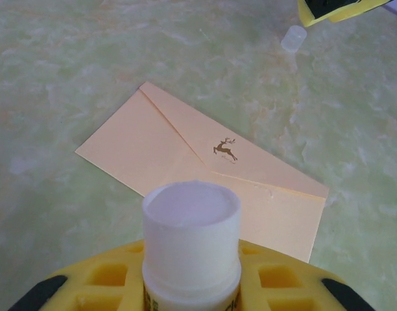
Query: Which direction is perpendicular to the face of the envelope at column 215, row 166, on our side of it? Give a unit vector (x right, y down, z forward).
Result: [0.21, -0.46, -0.86]
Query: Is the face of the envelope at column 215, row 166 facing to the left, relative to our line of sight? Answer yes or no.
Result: No.
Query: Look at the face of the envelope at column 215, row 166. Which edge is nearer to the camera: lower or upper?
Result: Lower.
